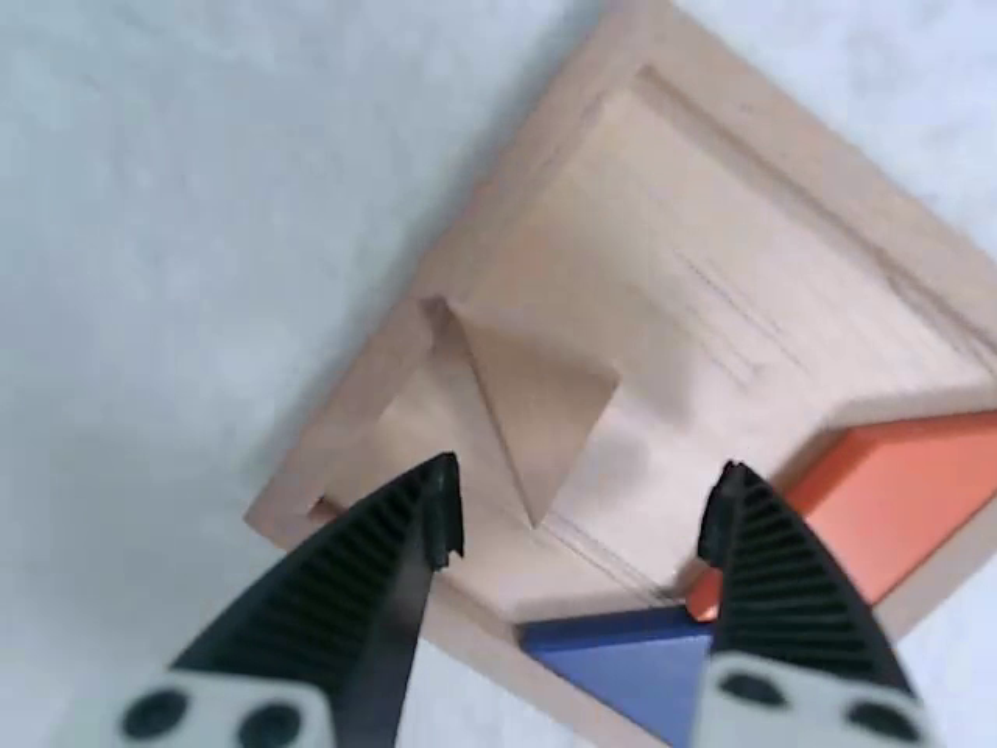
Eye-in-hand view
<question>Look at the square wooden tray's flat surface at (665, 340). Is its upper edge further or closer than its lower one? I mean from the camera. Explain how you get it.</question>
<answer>Normal (right, down, forward): [-0.04, 0.28, -0.96]
Result: Closer</answer>
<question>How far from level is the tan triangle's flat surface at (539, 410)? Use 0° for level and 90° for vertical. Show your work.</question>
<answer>Normal (right, down, forward): [-0.03, 0.24, -0.97]
Up: [-0.05, 0.28, -0.96]
Result: 3 degrees</answer>
